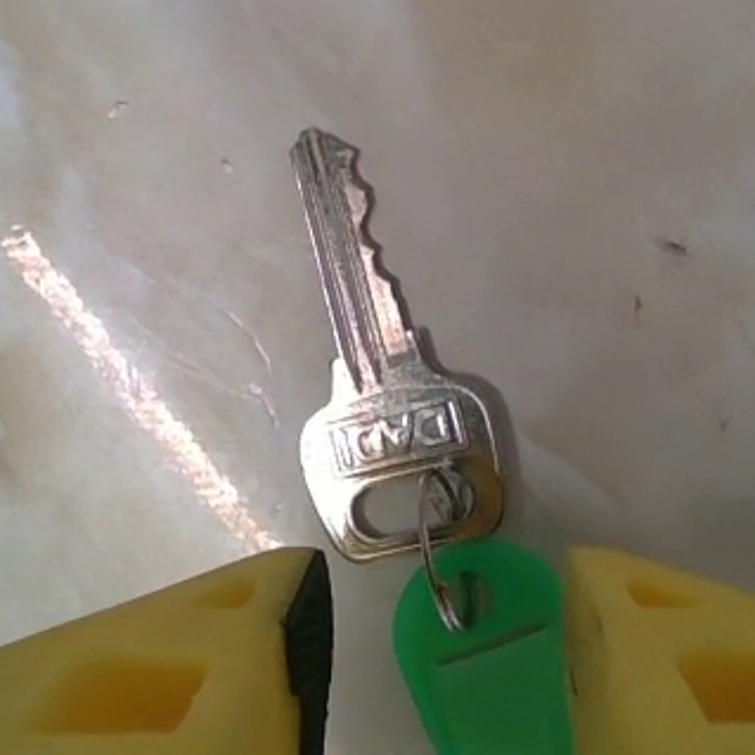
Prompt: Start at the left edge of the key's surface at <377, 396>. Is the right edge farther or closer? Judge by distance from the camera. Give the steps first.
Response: Normal (right, down, forward): x=-0.23, y=0.07, z=-0.97
Result: closer

